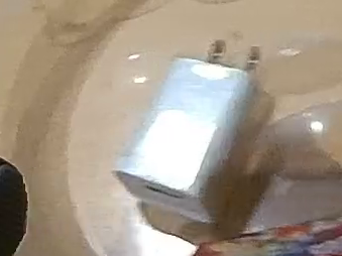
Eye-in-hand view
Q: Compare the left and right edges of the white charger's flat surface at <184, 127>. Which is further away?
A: The left edge
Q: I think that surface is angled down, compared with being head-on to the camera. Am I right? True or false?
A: False
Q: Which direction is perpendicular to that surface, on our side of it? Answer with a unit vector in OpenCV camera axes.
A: x=-0.27, y=-0.53, z=-0.80
